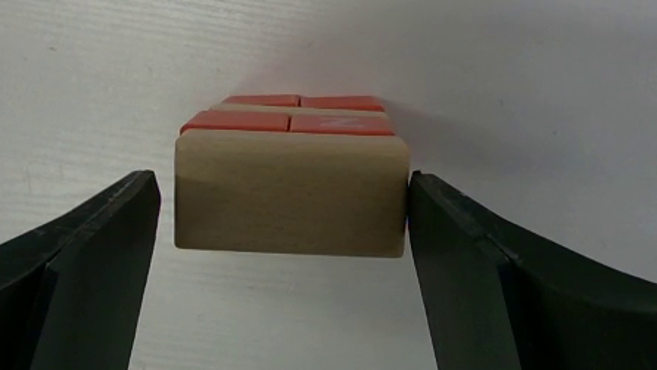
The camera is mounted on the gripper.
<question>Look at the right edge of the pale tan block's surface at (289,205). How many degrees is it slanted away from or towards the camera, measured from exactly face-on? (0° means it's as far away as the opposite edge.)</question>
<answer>0 degrees.</answer>
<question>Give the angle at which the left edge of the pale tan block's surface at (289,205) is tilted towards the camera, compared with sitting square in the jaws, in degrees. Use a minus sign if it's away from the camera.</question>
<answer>0</answer>
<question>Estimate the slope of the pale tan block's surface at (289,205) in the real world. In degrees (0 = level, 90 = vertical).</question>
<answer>2 degrees.</answer>
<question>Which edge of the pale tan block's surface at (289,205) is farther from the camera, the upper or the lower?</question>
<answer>The lower edge.</answer>
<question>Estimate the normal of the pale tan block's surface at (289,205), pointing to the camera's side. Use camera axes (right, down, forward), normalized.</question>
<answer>x=0.06, y=0.29, z=-0.95</answer>
